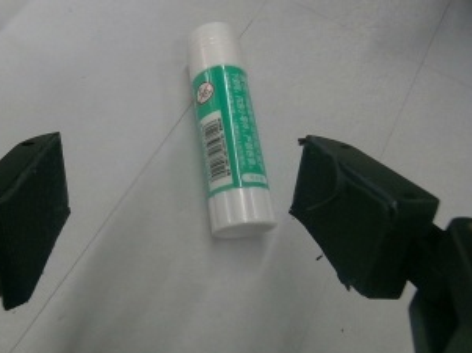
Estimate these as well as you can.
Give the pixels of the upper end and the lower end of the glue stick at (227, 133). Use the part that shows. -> (205, 24) and (246, 236)
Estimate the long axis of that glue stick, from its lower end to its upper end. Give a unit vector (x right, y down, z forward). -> (-0.18, -0.93, 0.32)
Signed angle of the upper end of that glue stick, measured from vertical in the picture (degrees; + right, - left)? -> -11
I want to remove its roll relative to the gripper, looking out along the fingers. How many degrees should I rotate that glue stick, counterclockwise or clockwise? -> turn it clockwise by 7°
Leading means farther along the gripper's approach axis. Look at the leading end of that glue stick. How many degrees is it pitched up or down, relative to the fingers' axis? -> up by 54°
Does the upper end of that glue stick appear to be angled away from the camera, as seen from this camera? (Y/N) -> Y
